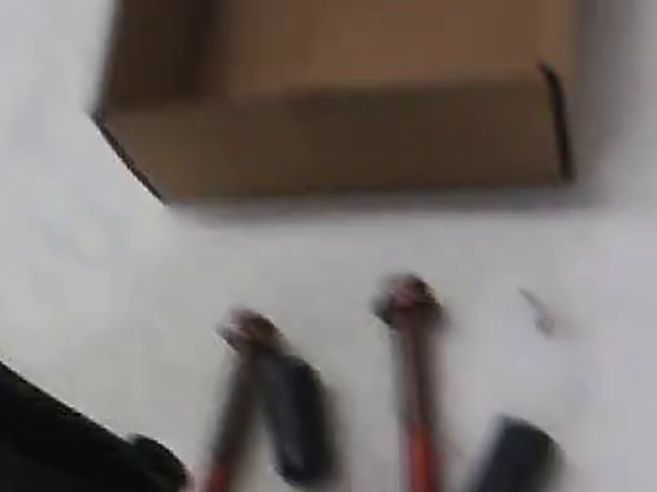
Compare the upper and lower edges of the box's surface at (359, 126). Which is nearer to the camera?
upper
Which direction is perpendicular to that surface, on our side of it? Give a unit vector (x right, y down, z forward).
(-0.09, 0.85, -0.51)
